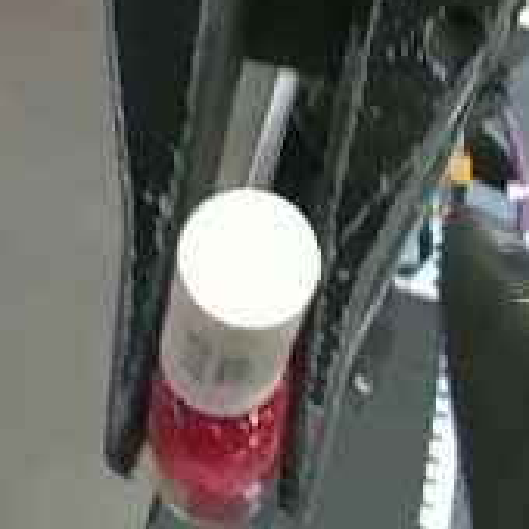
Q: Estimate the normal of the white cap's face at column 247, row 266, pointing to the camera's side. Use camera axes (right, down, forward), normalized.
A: x=0.16, y=-0.33, z=-0.93
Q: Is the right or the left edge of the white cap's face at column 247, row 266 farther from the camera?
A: Right.
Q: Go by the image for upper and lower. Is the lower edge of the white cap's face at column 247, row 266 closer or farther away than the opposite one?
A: Closer.
